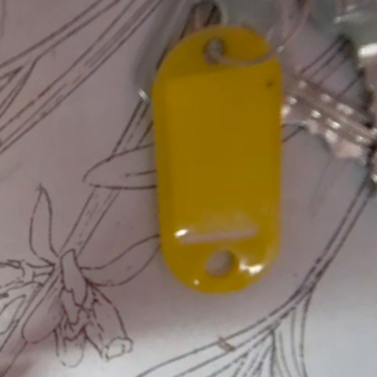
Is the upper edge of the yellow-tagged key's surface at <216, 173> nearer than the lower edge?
yep

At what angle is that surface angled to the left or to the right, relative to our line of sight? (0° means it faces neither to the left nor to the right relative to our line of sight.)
14 deg to the right

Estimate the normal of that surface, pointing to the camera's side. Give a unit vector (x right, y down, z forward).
[0.19, 0.29, -0.94]

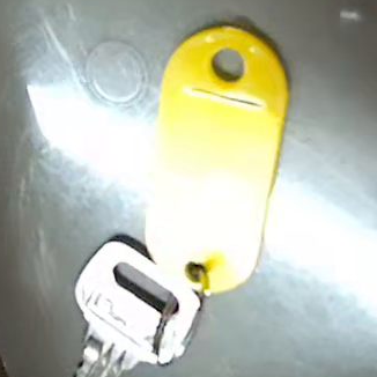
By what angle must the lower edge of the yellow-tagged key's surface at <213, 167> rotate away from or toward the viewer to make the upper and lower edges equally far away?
turn it 24 deg toward the viewer

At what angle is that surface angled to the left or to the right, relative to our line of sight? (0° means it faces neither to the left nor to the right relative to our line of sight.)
13 deg to the left

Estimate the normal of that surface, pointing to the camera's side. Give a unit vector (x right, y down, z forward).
[-0.24, 0.43, -0.87]

